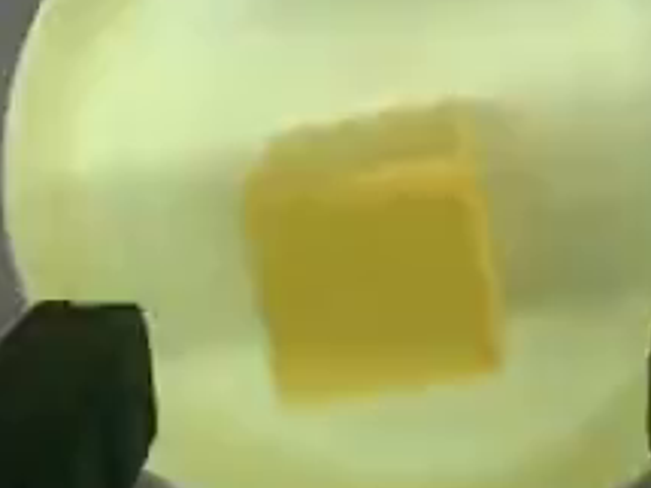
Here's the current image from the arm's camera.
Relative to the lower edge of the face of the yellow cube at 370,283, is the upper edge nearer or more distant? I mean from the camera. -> Nearer.
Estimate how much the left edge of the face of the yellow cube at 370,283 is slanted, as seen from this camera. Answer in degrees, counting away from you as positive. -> 5
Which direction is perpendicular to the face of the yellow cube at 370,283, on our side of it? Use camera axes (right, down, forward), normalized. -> (-0.12, 0.33, -0.94)
